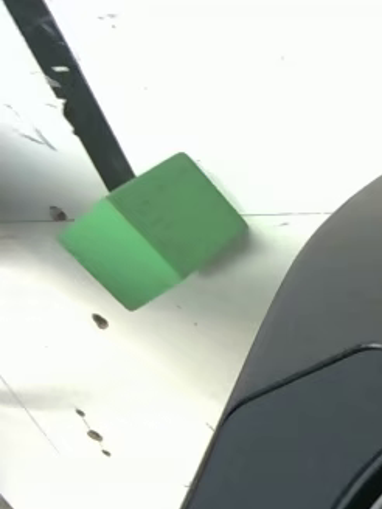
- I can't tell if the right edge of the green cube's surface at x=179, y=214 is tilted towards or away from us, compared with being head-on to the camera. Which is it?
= away
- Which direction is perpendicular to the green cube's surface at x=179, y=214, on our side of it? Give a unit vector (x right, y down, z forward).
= (0.48, -0.34, -0.81)
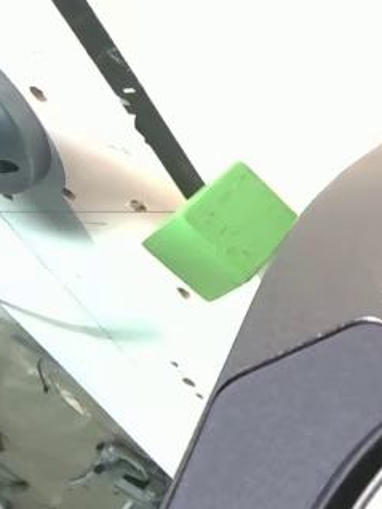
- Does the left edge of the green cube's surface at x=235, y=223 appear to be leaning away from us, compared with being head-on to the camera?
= no
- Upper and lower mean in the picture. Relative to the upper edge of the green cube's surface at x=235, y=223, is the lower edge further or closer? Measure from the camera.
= closer
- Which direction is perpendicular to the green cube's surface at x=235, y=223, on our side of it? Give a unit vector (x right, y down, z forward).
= (0.36, -0.26, -0.89)
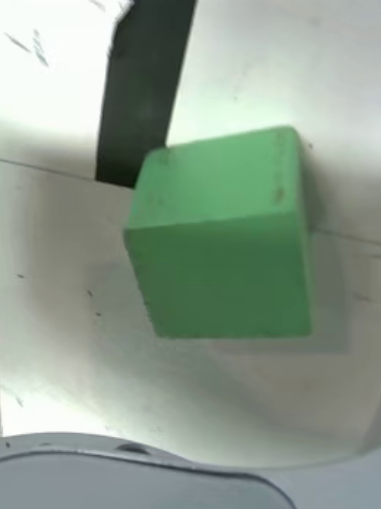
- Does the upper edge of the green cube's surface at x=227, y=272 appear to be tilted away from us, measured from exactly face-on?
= no
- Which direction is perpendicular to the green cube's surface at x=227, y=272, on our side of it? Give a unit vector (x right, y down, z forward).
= (-0.09, 0.62, -0.78)
